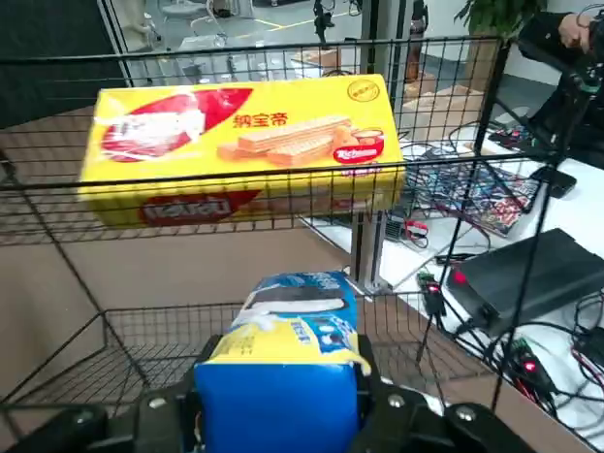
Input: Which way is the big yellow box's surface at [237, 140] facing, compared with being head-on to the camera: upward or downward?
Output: Upward
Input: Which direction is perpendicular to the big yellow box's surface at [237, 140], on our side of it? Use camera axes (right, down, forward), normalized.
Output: [-0.05, -0.51, -0.86]
